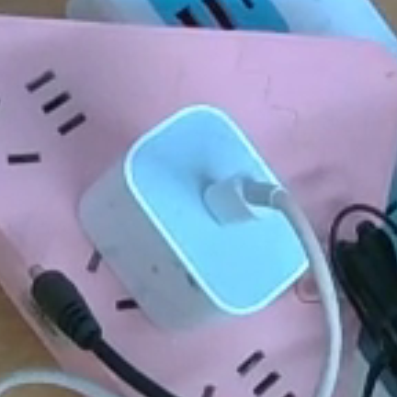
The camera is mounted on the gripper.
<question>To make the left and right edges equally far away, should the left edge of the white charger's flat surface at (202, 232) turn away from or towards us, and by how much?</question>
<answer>Turn it 18 degrees away from us.</answer>
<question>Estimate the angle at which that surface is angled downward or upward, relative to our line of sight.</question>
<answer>9 degrees upward.</answer>
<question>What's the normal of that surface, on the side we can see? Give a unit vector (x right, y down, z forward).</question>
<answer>x=0.30, y=-0.18, z=-0.94</answer>
